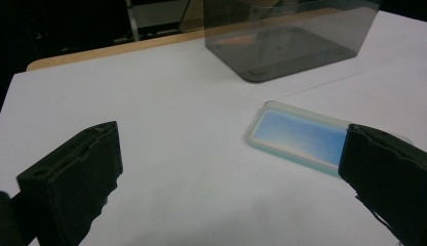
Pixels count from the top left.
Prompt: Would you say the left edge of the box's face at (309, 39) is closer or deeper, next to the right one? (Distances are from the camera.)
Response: closer

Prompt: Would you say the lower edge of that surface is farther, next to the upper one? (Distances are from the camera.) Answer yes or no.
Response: yes

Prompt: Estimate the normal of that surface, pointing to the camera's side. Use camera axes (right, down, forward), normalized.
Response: x=0.43, y=0.61, z=-0.67

